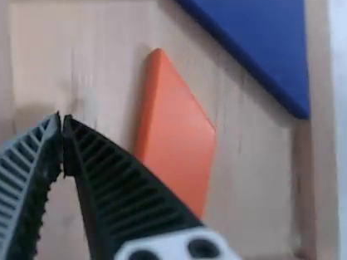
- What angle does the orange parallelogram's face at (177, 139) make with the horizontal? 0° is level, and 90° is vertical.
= 2°
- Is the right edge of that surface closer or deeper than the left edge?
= deeper
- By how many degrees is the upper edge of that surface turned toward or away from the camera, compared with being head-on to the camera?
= toward the camera by 12°
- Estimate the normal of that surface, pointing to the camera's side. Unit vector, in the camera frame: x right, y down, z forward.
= (0.38, 0.16, -0.91)
